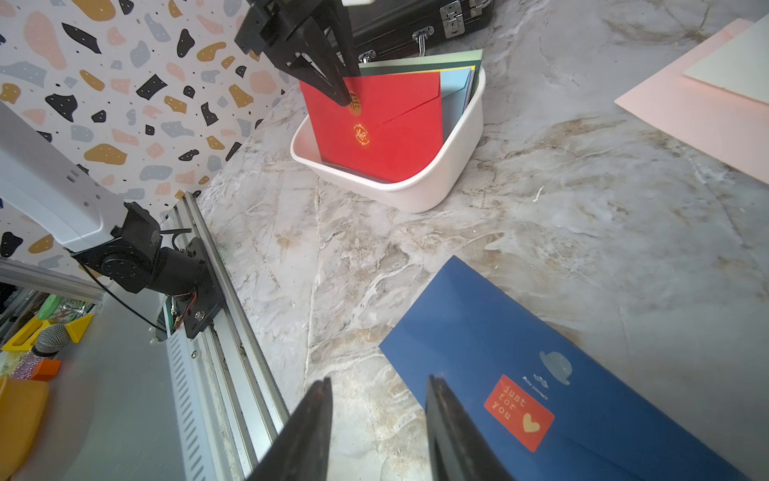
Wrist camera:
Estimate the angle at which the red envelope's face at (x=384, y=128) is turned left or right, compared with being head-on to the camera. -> Left by 39 degrees
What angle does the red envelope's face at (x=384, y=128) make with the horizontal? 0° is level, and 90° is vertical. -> 64 degrees
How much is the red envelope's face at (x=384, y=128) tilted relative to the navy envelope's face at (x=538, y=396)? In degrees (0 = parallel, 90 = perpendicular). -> 64 degrees
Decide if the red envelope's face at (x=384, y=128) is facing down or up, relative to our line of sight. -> Down
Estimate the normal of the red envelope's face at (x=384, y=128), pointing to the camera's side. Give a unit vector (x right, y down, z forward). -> [-0.59, 0.58, -0.56]
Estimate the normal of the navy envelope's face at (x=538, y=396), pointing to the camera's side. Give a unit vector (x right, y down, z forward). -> [-0.44, -0.45, -0.78]
